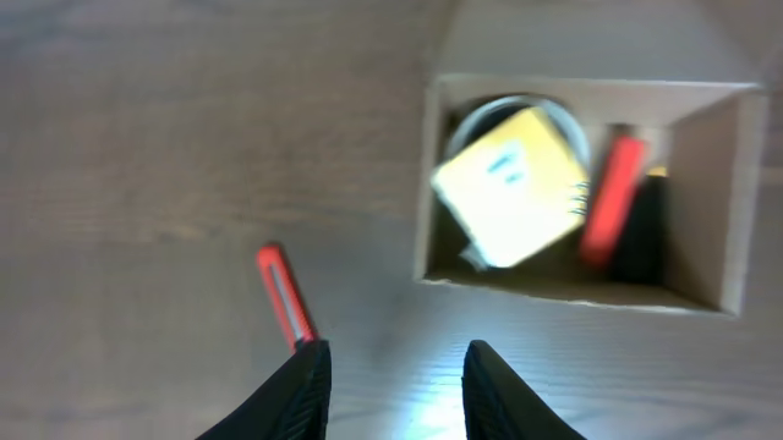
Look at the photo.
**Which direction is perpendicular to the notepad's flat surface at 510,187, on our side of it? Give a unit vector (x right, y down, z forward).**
[-0.20, -0.03, -0.98]

